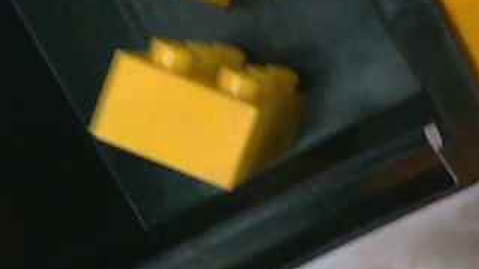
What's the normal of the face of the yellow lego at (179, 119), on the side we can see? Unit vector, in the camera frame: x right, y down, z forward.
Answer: [-0.32, 0.16, -0.93]
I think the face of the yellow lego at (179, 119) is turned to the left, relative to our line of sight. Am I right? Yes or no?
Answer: yes
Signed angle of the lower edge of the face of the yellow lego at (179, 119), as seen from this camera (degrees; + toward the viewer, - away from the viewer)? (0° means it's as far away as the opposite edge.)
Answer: -8
